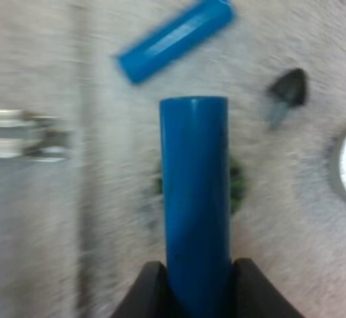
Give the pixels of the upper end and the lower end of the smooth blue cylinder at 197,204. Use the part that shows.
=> 192,97 and 202,317
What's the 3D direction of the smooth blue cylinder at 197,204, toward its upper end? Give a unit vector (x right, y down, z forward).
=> [-0.05, -1.00, -0.08]
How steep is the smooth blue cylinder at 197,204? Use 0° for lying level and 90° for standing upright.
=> 5 degrees
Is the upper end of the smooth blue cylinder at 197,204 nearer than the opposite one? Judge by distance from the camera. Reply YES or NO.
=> YES
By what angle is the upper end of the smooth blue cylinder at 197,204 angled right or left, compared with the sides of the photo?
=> 2 degrees left
